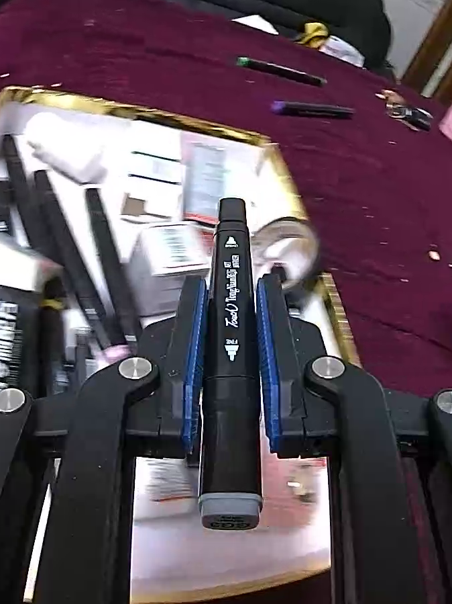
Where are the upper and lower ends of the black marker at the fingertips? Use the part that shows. (233,198) and (231,529)
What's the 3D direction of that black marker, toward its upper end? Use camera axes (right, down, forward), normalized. [0.01, -0.77, 0.63]
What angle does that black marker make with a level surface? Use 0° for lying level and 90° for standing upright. 5°
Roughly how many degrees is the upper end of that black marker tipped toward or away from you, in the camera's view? 36° away
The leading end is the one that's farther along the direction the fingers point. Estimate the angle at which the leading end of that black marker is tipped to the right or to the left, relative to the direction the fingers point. 1° right
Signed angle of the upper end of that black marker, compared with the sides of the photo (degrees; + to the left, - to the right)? 0
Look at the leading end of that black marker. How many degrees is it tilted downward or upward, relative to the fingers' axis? 19° up
